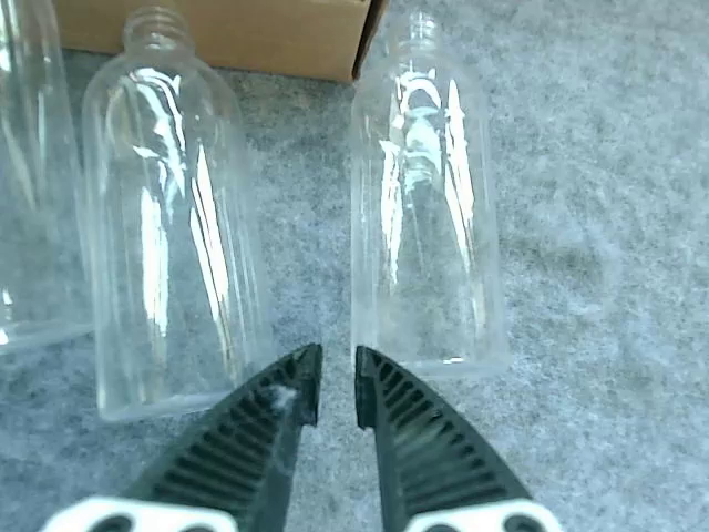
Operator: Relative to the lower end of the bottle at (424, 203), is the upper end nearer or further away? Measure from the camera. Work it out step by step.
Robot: Ends: upper (417, 12); lower (430, 376)
Axis, lower to upper (right, down, forward): [0.00, -0.97, 0.23]
Result: further away
